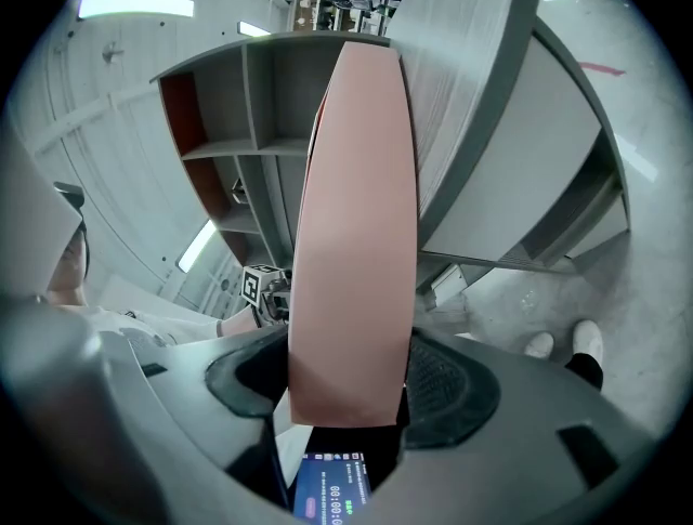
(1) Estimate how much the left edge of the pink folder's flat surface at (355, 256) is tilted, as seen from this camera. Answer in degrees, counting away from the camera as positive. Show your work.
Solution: Normal (right, down, forward): x=0.06, y=-0.04, z=-1.00
Result: -7
